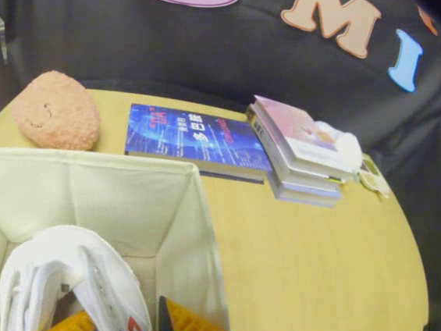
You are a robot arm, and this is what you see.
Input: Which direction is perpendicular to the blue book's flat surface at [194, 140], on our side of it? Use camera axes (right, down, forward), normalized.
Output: x=0.36, y=-0.70, z=-0.62
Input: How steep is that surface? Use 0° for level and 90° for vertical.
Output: 3 deg
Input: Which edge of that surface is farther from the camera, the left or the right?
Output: right
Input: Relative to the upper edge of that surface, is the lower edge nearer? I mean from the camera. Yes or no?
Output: yes
